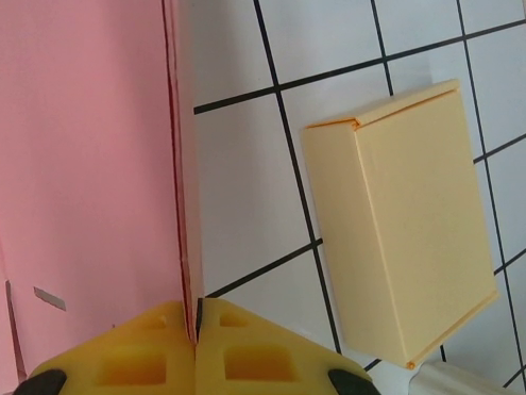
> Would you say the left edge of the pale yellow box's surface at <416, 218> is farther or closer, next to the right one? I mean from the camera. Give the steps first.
Normal (right, down, forward): (0.60, 0.04, -0.80)
Result: Closer
